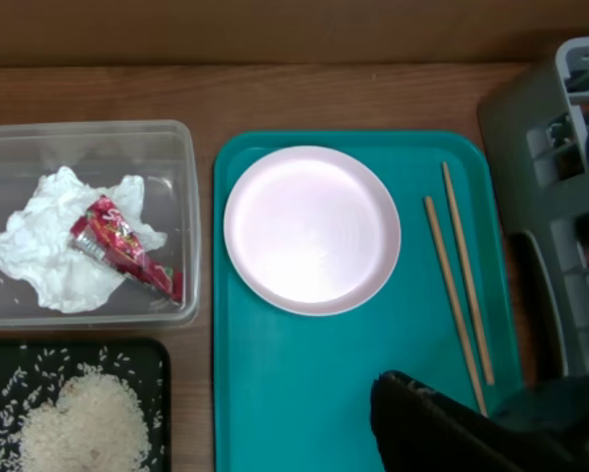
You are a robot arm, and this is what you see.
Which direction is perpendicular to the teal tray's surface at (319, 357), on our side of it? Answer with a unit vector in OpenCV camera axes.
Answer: (0.25, -0.21, -0.95)
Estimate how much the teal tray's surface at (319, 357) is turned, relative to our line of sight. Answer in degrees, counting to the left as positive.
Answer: -17
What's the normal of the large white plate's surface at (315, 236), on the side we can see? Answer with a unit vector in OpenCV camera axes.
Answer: (0.24, -0.22, -0.95)
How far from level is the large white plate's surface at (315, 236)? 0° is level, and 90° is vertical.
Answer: 1 deg
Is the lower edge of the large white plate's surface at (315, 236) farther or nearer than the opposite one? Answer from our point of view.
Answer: Nearer
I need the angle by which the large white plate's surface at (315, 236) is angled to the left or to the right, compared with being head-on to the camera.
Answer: To the right by 17 deg
